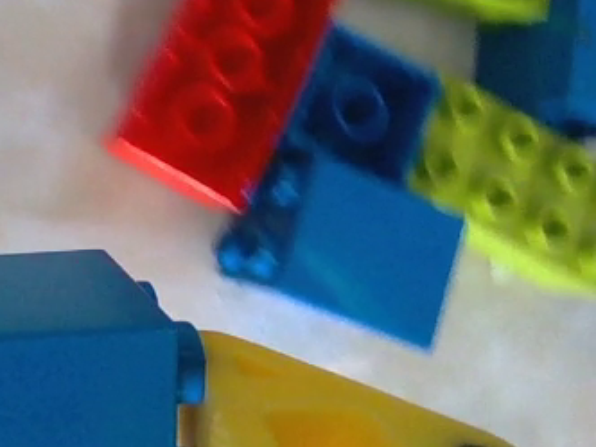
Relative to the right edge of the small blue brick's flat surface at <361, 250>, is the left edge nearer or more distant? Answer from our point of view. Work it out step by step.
Normal (right, down, forward): [0.48, 0.01, -0.88]
Result: nearer

